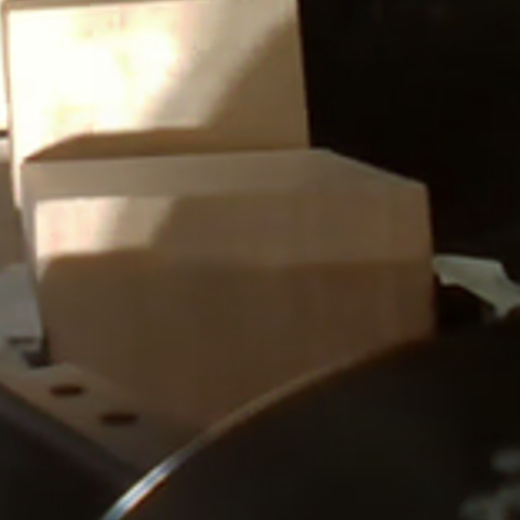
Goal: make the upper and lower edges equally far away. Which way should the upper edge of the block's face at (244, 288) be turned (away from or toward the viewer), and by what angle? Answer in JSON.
{"turn": "away", "degrees": 5}
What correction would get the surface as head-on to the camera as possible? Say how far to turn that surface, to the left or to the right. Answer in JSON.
{"turn": "left", "degrees": 7}
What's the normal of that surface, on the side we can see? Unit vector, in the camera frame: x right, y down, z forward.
x=0.14, y=0.07, z=-0.99
